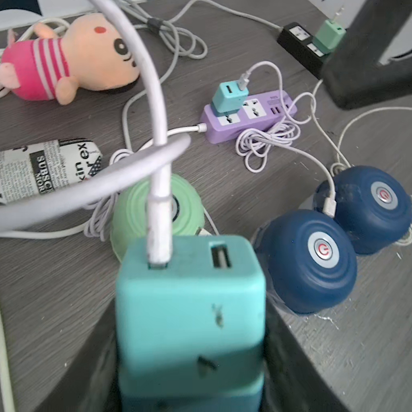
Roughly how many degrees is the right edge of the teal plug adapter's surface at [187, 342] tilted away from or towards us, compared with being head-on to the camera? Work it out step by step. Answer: Normal (right, down, forward): [0.09, 0.30, -0.95]
Result: 1 degree away from us.
